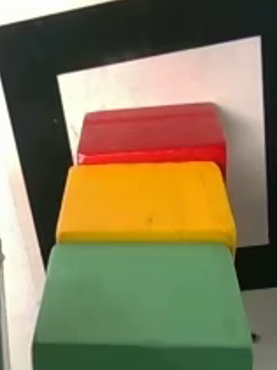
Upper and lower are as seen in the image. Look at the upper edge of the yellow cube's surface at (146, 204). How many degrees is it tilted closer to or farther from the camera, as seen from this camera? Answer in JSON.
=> {"direction": "farther", "degrees": 62}
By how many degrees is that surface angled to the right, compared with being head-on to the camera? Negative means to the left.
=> -4
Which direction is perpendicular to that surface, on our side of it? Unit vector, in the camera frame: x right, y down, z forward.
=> [-0.04, -0.90, -0.44]
